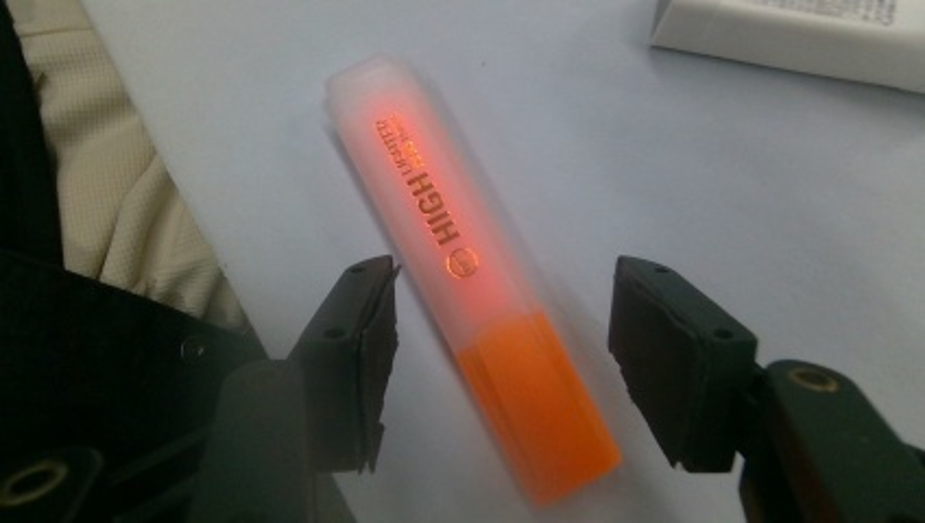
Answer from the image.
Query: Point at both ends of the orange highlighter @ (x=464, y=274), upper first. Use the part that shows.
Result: (x=355, y=65) and (x=577, y=489)
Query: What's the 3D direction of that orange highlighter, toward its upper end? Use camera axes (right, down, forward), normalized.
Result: (-0.46, -0.88, 0.16)
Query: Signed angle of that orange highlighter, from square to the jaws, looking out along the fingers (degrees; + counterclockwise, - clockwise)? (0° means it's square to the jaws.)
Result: 31
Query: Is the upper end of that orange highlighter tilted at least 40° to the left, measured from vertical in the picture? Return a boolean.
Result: False
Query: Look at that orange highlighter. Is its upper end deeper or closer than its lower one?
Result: Deeper
